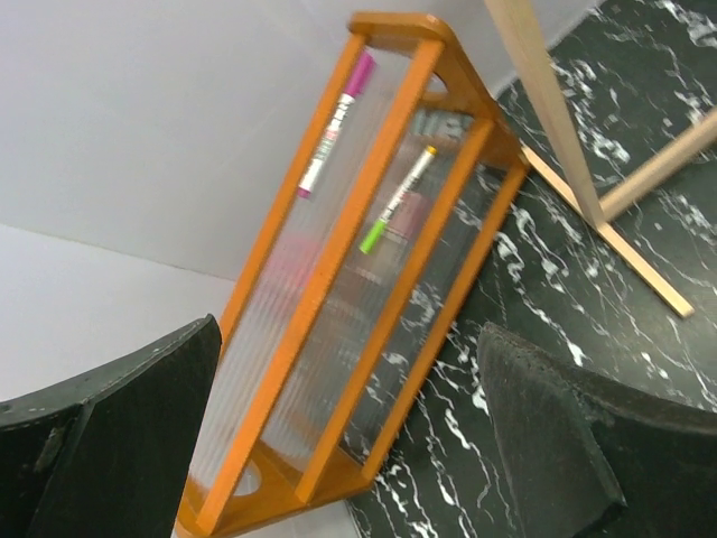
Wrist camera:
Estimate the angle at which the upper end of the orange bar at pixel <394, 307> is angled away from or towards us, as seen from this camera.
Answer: Towards us by 7°.
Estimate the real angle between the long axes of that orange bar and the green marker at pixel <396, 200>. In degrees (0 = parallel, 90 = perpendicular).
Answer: 10°.
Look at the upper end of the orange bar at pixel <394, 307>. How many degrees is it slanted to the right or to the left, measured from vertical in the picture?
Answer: To the right by 26°.
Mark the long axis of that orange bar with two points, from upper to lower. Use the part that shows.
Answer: <486, 119> and <299, 499>
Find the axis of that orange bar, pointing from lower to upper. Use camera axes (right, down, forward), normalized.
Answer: [0.43, -0.90, -0.06]
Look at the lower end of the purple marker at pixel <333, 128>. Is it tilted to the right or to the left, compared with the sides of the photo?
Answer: To the left.
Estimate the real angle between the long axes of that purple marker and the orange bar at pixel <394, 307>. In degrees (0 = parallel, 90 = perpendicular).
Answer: 2°.
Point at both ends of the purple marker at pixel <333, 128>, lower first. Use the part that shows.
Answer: <300, 196> and <370, 54>
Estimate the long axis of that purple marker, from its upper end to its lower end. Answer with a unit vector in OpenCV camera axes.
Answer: [-0.44, 0.90, 0.02]
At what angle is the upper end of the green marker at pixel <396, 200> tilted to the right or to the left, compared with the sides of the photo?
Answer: To the right by 34°.
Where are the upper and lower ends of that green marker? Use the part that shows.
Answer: <433, 146> and <362, 252>
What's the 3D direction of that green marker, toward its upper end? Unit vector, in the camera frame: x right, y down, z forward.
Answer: [0.56, -0.82, -0.15]
